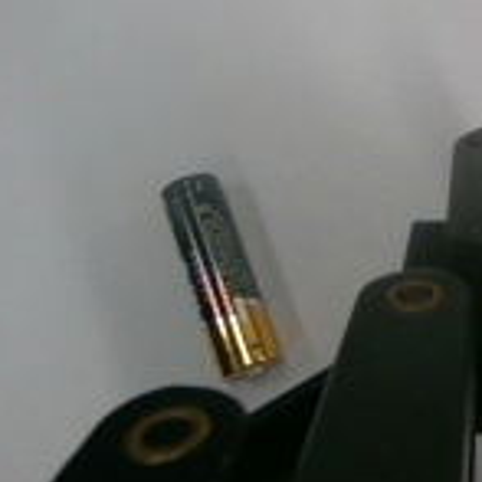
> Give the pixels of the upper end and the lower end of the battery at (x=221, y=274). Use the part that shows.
(x=186, y=177) and (x=256, y=372)
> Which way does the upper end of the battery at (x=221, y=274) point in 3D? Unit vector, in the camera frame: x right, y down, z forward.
(-0.34, -0.93, 0.18)
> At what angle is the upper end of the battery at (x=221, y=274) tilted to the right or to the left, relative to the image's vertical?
20° left.
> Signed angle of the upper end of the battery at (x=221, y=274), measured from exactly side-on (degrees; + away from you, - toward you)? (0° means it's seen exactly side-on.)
9
